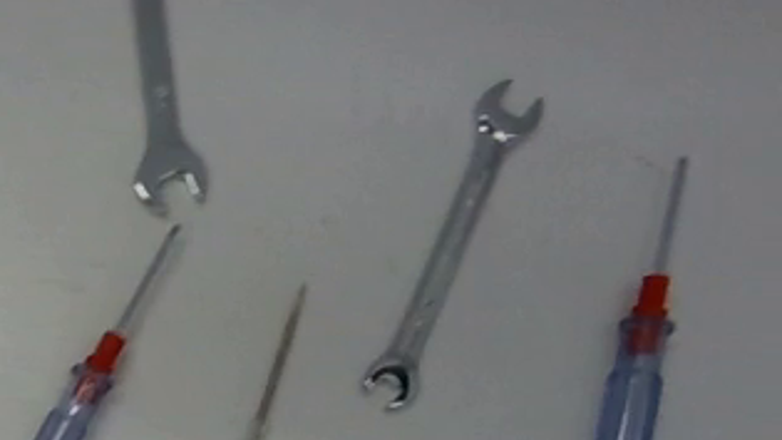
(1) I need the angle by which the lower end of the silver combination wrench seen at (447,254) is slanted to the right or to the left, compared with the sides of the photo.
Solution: 23° left
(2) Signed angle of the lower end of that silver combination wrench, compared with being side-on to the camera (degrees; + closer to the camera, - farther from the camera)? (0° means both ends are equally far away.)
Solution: 23
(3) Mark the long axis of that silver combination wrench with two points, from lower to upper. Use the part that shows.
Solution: (381,407) and (521,83)
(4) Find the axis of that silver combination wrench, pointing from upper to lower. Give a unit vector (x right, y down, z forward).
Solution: (-0.33, 0.86, -0.40)
